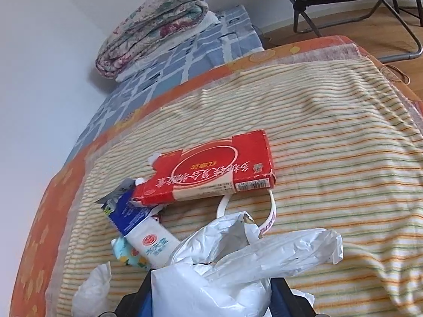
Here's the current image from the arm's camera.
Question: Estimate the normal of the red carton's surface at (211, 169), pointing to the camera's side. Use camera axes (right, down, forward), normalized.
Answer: (-0.29, -0.75, -0.60)

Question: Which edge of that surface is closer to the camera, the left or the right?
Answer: Right.

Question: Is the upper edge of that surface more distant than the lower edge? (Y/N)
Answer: Y

